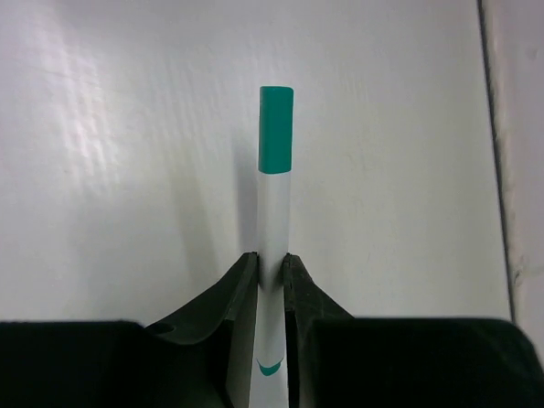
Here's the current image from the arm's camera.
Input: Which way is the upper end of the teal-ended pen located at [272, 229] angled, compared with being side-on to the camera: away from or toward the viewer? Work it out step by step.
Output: Ends: upper [276, 86]; lower [269, 375]
Axis, lower to upper (right, down, forward): [0.02, -0.94, -0.33]
Result: toward the viewer
